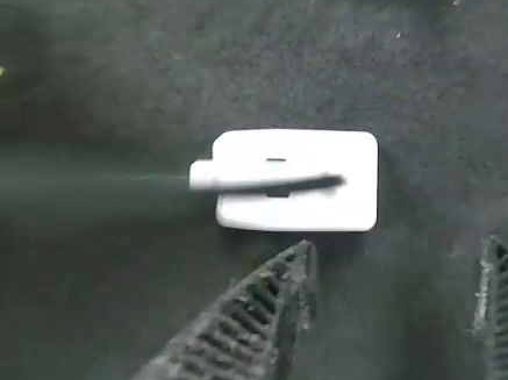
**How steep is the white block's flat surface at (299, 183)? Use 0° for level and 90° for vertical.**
3 degrees

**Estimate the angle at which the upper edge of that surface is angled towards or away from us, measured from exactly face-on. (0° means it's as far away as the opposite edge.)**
towards by 2 degrees

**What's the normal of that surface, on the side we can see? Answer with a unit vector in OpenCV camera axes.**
x=-0.12, y=0.04, z=-0.99

